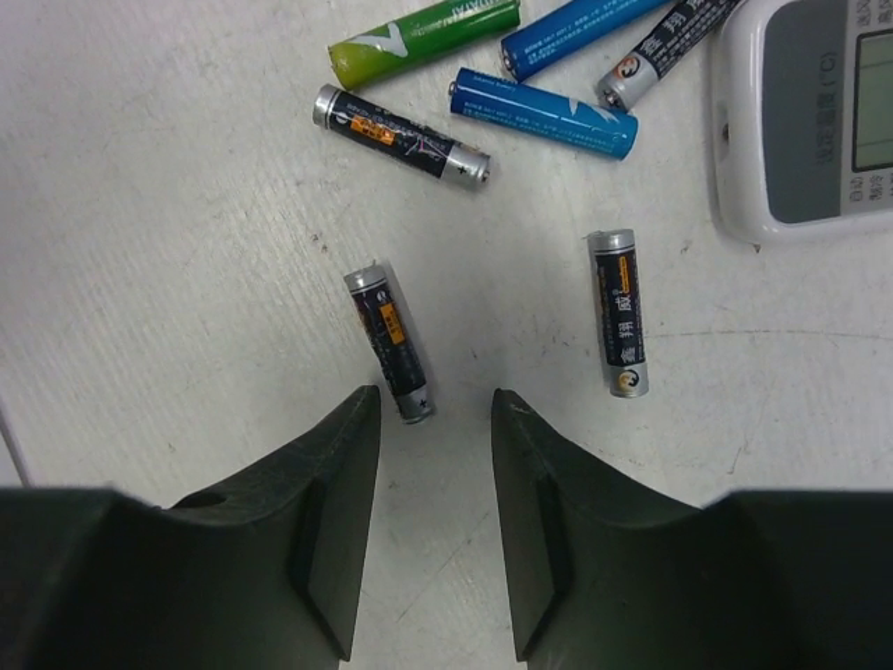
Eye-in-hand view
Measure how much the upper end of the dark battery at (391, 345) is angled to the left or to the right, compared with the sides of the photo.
21° to the left
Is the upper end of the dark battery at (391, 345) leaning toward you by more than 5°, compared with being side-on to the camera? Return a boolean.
True
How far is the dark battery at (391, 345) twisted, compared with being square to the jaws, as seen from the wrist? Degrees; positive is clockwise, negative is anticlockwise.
-24
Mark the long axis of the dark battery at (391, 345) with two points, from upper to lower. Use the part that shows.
(362, 269) and (421, 420)
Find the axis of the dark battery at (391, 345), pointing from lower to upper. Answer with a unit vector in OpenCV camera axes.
[-0.33, -0.91, -0.24]
